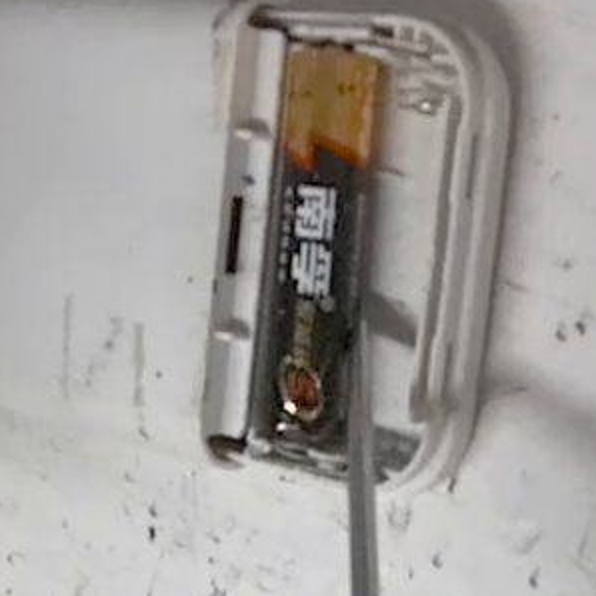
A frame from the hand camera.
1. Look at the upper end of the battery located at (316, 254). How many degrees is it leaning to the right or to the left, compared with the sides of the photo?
To the right by 6 degrees
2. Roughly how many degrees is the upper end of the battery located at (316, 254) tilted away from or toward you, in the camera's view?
0 degrees
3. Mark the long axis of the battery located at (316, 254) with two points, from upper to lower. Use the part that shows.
(339, 45) and (294, 457)
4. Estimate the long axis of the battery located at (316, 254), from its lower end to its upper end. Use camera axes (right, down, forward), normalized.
x=0.12, y=-0.99, z=-0.03
